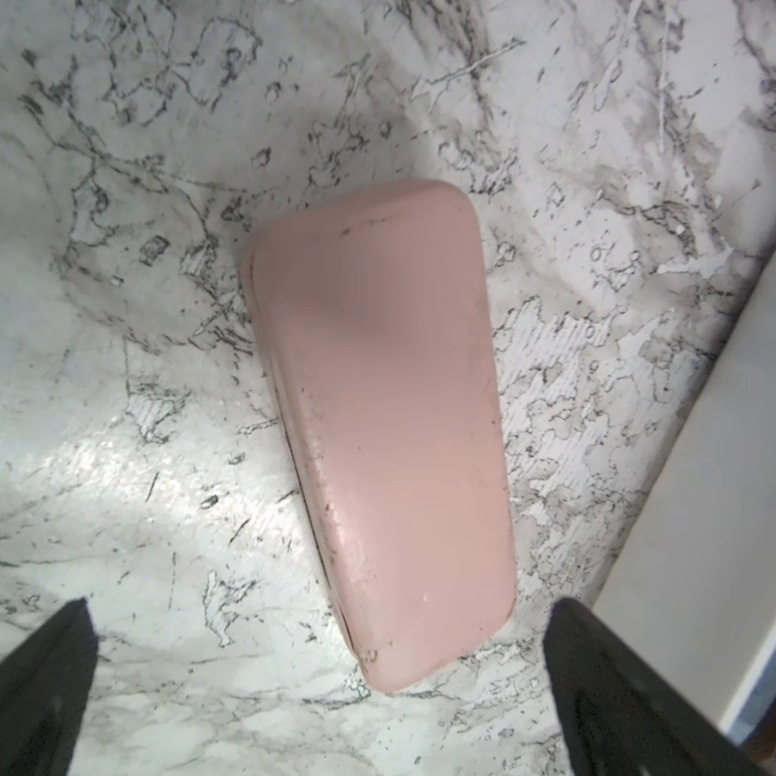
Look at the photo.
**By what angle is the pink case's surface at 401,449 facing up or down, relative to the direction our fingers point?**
10° up.

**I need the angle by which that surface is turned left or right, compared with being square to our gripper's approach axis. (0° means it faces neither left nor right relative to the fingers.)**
20° right.

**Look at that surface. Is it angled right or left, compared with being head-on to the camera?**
Right.

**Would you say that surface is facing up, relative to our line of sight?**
Nope.

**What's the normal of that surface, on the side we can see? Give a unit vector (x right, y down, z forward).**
x=0.47, y=0.33, z=-0.82

